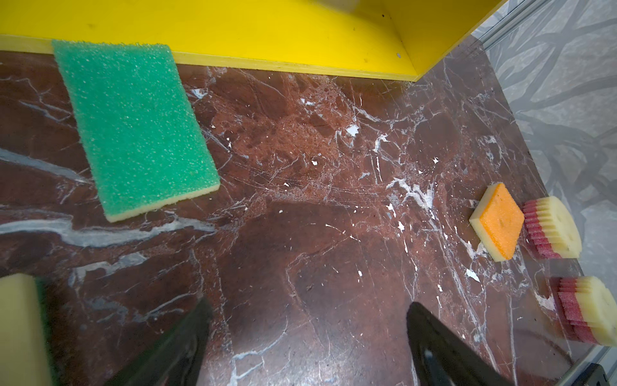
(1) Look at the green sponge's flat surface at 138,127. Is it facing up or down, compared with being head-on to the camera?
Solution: Up.
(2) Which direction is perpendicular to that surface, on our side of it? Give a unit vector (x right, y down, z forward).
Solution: [0.47, -0.31, -0.83]
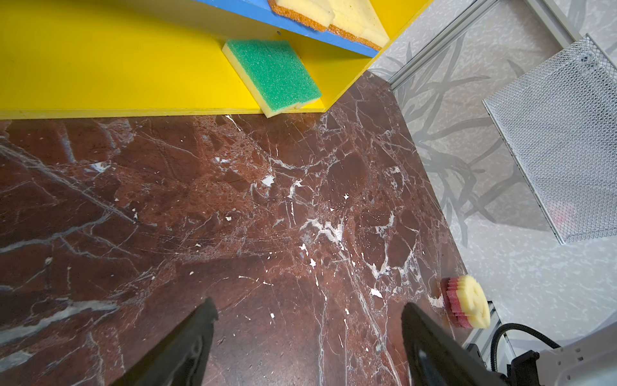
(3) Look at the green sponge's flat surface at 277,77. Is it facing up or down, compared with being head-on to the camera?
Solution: Up.
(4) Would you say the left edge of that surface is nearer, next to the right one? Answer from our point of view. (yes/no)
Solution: Yes.
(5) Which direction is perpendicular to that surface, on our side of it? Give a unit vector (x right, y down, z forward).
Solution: [0.59, -0.37, -0.72]
